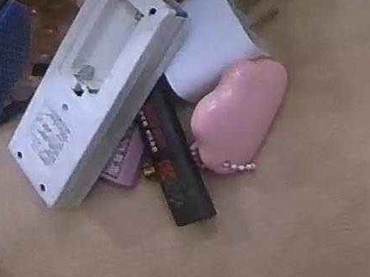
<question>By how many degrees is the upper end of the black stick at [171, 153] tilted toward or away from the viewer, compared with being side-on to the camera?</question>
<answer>2° toward the viewer</answer>
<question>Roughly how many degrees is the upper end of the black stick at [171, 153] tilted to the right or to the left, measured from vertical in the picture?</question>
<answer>18° to the left</answer>
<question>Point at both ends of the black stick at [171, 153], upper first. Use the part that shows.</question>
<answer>[149, 82] and [195, 223]</answer>
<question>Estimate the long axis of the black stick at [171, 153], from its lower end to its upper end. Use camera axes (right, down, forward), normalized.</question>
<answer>[-0.28, -0.96, -0.01]</answer>
